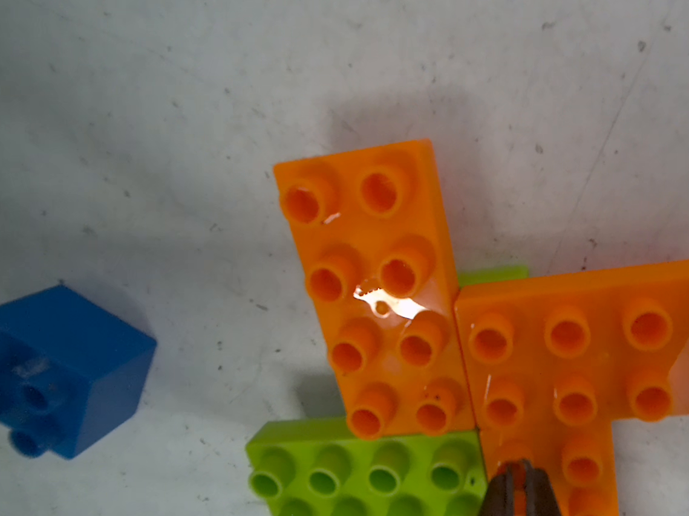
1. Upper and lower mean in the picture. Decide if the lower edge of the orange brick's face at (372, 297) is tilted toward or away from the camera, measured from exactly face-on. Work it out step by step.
Normal (right, down, forward): [-0.47, 0.31, -0.83]
Result: away
